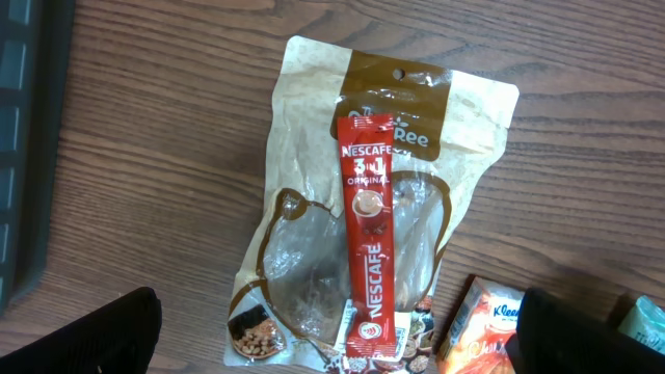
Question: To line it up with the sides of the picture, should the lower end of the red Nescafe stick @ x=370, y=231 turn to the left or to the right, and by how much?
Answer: turn it left by 2°

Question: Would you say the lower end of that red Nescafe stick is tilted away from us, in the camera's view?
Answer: yep

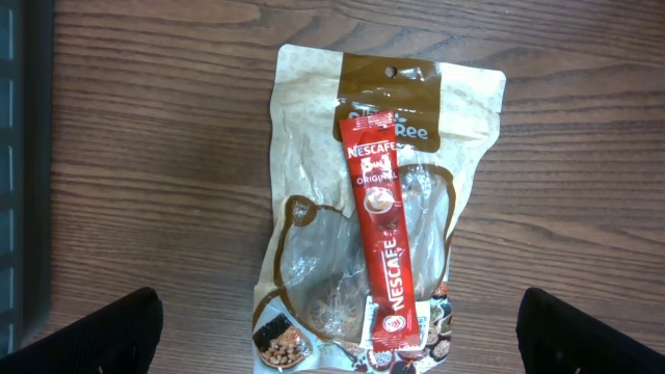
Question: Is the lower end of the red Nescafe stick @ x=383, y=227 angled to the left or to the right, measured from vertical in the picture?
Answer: right

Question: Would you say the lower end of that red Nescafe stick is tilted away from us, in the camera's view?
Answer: yep

